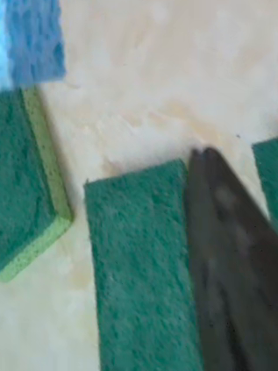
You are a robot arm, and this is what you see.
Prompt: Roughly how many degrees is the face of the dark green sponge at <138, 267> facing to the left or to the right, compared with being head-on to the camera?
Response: Left by 37 degrees.

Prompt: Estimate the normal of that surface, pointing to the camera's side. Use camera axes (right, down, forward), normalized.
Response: (-0.60, -0.05, -0.80)

